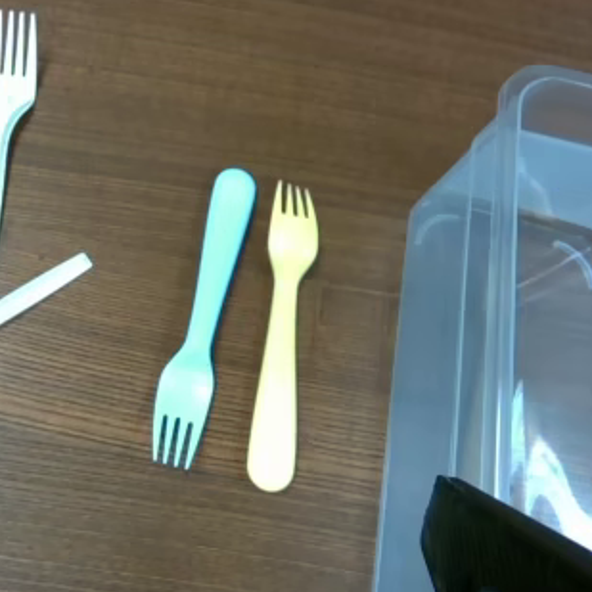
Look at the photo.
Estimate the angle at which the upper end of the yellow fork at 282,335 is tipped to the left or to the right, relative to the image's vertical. 5° to the right
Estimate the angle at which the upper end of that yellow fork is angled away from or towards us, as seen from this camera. 17° away from us
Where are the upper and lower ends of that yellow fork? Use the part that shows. 295,183 and 268,491
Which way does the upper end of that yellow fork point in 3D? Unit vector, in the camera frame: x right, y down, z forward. [0.08, -0.94, 0.33]
